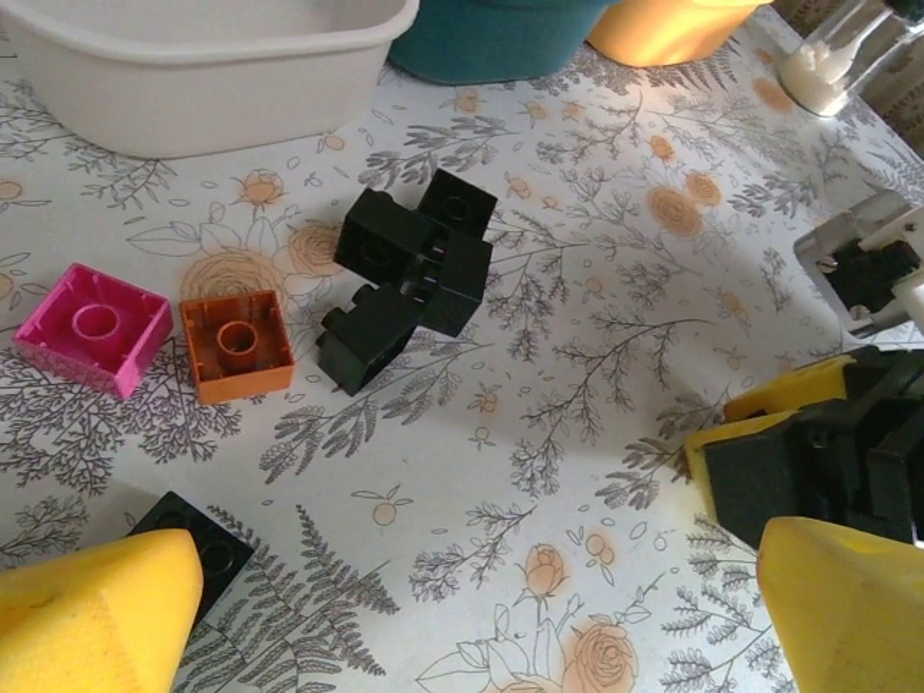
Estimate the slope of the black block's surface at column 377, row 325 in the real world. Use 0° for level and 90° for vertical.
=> 1°
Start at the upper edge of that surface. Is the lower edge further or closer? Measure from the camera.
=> Closer
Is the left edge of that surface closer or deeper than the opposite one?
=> Closer
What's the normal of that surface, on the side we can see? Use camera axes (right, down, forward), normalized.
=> x=0.34, y=-0.43, z=-0.84
